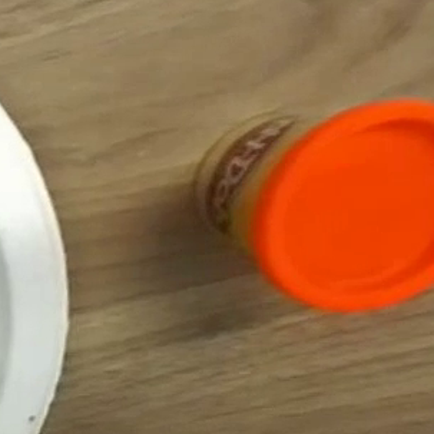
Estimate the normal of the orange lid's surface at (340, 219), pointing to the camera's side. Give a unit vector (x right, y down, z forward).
(0.48, 0.19, -0.86)
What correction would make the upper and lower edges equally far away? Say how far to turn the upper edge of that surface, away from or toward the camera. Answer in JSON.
{"turn": "away", "degrees": 14}
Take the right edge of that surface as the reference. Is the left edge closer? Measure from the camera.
yes
